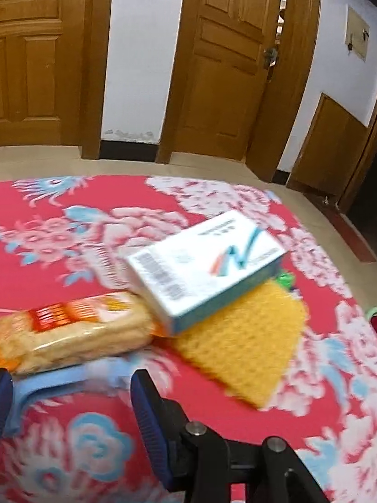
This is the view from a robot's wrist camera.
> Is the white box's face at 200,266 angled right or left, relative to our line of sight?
right
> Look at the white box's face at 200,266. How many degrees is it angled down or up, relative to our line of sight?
43 deg up
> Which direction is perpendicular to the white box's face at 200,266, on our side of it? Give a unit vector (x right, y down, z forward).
[0.09, -0.71, -0.70]
